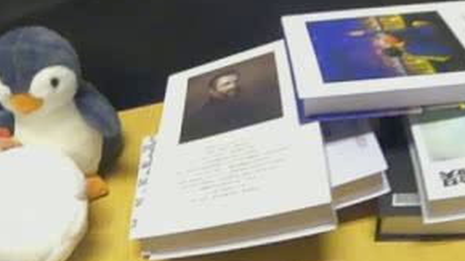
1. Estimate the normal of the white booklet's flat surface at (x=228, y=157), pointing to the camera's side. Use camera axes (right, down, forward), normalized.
[-0.33, -0.71, -0.62]
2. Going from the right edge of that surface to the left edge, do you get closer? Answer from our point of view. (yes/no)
No
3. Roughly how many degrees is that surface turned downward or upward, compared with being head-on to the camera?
46 degrees up
